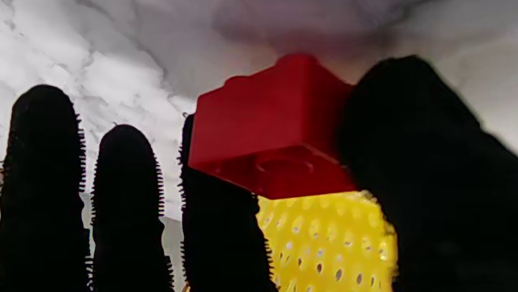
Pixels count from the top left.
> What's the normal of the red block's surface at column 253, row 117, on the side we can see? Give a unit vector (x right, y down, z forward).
(-0.62, -0.23, -0.75)
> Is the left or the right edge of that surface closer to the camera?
the right edge
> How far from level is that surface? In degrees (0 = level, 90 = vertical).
81 degrees
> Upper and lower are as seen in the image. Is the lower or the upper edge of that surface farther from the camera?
the upper edge
